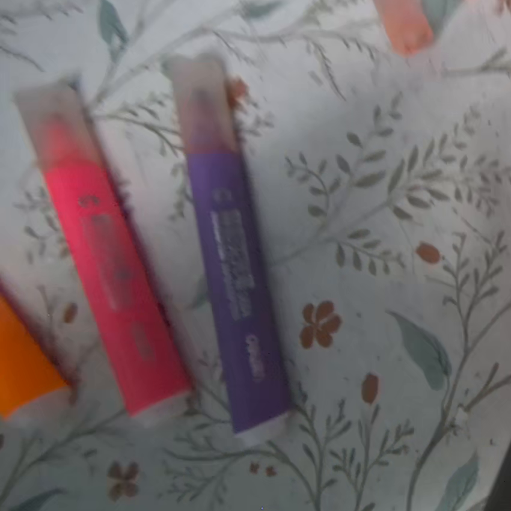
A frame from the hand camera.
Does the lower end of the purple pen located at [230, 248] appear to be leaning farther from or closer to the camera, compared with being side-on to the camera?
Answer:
closer
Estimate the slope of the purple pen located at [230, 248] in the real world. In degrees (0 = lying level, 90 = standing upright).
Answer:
0 degrees
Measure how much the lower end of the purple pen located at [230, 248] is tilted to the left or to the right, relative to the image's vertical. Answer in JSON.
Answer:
{"direction": "right", "degrees": 11}
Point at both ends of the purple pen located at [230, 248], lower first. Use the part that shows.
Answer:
[269, 439] and [190, 53]
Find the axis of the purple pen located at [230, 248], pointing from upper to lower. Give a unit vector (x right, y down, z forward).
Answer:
[0.21, 0.96, -0.17]
